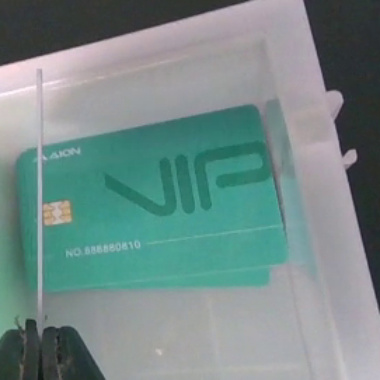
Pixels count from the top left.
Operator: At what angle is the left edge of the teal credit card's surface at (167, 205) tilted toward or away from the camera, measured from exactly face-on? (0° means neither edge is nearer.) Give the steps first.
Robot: Normal (right, down, forward): (-0.08, -0.07, -0.99)
Result: away by 7°
